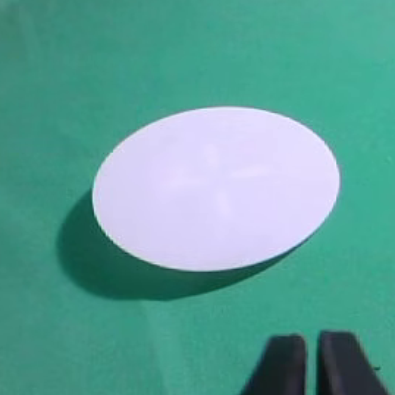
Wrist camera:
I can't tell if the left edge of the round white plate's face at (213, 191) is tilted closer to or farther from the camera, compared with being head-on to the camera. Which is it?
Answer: Farther from the camera.
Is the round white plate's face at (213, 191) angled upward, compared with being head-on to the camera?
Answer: Yes.
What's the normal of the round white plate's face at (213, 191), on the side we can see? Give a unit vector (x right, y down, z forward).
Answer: x=-0.16, y=-0.73, z=-0.66
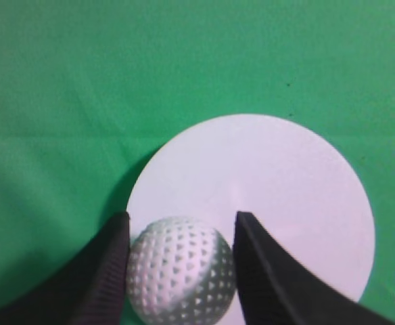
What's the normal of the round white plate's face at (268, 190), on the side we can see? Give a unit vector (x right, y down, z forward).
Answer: x=-0.06, y=0.04, z=-1.00
